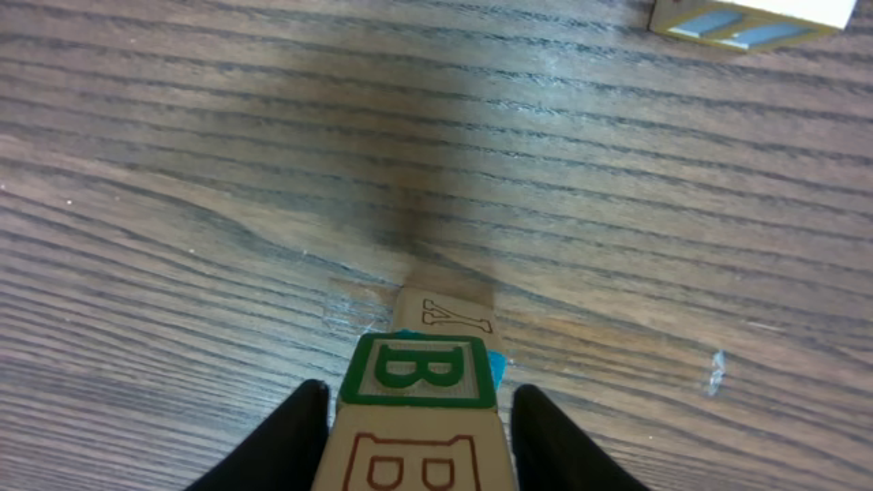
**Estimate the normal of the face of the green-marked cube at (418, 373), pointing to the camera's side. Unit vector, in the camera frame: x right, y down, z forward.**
[0.04, -0.94, -0.34]

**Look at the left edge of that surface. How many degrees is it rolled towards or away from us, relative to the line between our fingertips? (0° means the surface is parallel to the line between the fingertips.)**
2° towards.

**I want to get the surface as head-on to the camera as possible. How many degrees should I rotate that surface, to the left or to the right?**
Turn it 2° left.

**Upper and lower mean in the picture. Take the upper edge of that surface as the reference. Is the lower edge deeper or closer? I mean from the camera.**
Closer.

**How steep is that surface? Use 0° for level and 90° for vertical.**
85°.

